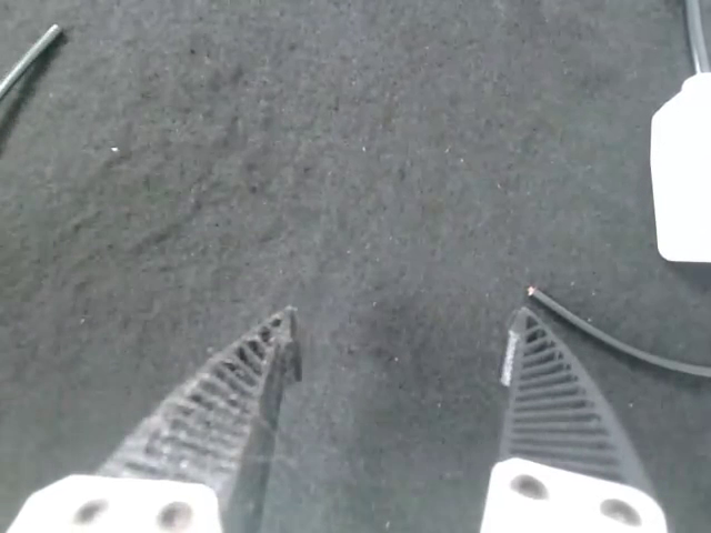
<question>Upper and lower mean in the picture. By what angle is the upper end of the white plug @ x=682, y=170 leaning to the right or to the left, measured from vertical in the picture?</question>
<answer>0 deg.</answer>
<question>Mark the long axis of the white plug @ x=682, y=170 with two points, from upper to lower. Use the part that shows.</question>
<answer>x=681, y=76 and x=683, y=262</answer>
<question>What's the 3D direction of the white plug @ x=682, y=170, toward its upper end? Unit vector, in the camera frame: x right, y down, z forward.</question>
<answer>[0.03, -1.00, 0.03]</answer>
